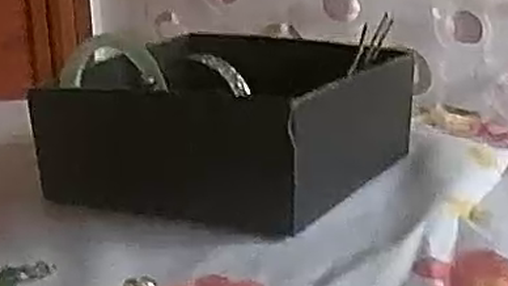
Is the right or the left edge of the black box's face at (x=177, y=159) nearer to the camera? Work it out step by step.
Normal (right, down, forward): x=-0.48, y=0.27, z=-0.83
Result: Right
